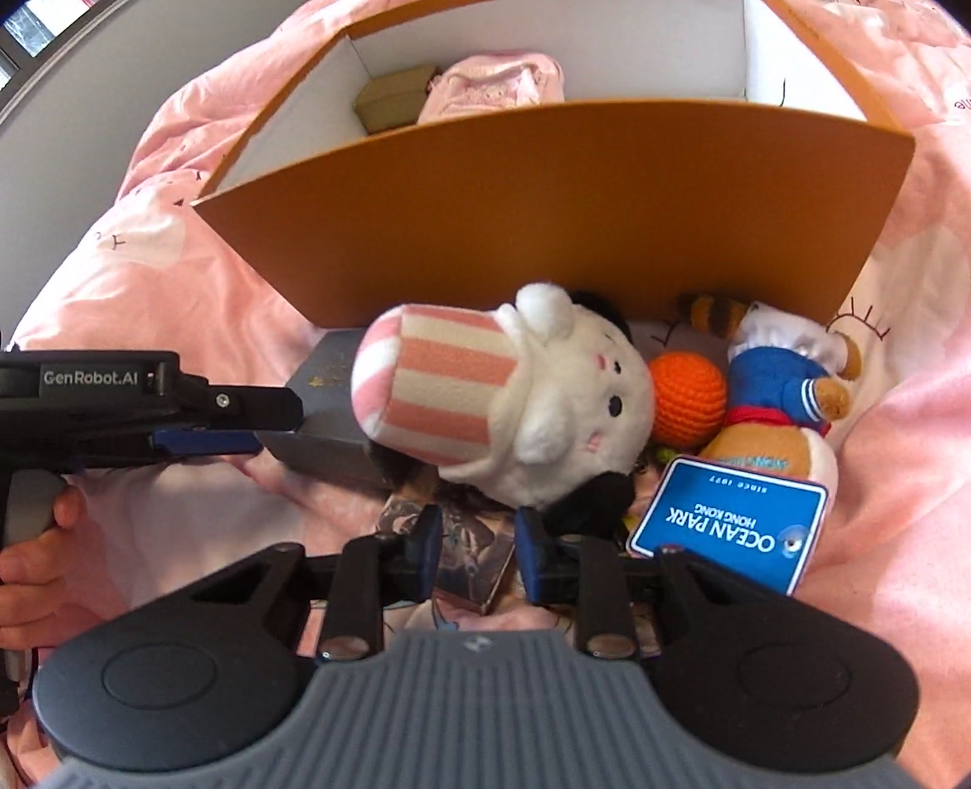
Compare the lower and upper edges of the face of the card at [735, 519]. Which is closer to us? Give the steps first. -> Normal (right, down, forward): [-0.66, -0.54, -0.52]
Result: lower
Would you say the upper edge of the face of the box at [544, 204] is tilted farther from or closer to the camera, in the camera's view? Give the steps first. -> Normal (right, down, forward): [-0.16, 0.91, -0.39]
Result: closer
